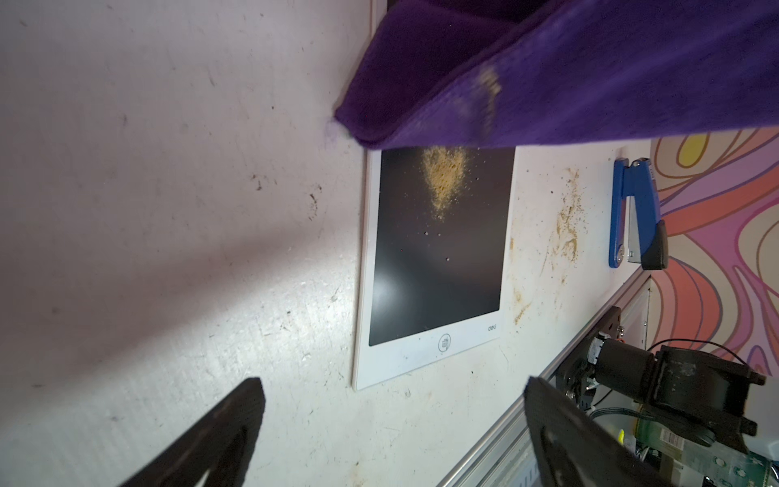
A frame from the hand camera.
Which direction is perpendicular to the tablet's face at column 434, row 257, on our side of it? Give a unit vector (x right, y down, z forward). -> x=0.58, y=0.13, z=-0.81
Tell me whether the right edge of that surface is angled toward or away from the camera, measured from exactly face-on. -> away
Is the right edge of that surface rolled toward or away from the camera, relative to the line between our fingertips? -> away
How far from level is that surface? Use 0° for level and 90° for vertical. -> 1 degree
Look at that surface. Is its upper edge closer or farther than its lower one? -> closer
